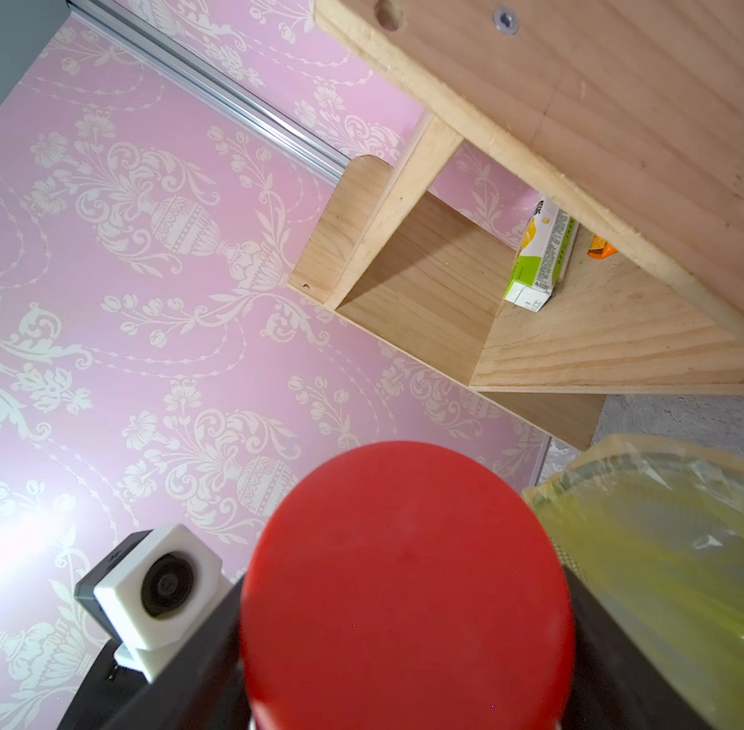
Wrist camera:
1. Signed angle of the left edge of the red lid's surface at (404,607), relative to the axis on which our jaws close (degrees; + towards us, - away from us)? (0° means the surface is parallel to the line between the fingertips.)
4
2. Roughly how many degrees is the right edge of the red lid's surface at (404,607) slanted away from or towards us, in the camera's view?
away by 5°
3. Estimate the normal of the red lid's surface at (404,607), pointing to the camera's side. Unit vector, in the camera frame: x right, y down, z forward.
x=0.02, y=-0.59, z=-0.81
